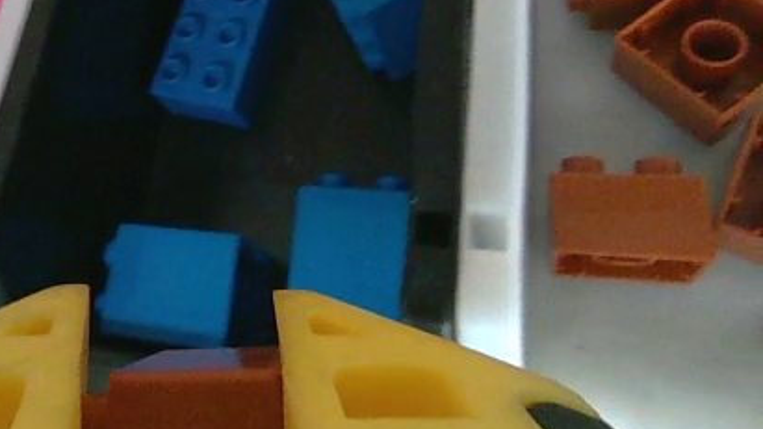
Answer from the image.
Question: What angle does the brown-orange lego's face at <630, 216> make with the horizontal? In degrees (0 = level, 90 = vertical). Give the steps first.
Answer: Normal (right, down, forward): [-0.15, -0.20, -0.97]
Up: [-0.18, -0.22, -0.96]
Result: 2 degrees

